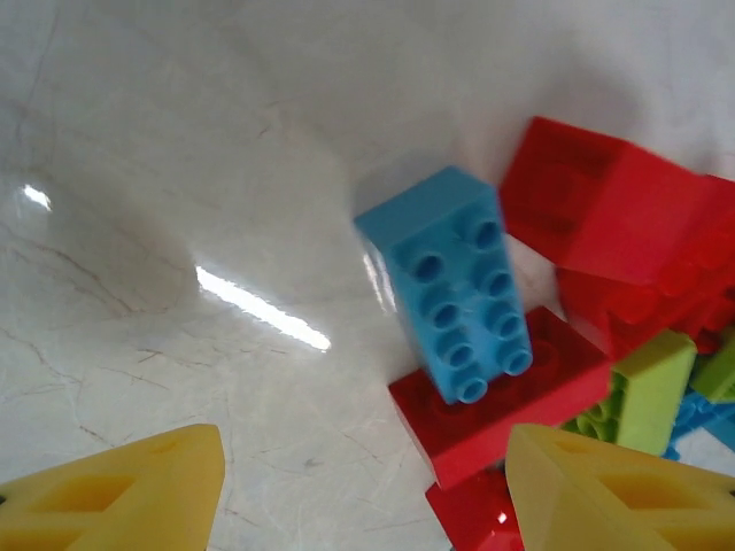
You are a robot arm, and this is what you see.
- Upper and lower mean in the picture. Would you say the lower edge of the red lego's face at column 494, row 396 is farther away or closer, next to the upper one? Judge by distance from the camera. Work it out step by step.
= Normal (right, down, forward): [-0.27, -0.77, -0.58]
Result: closer
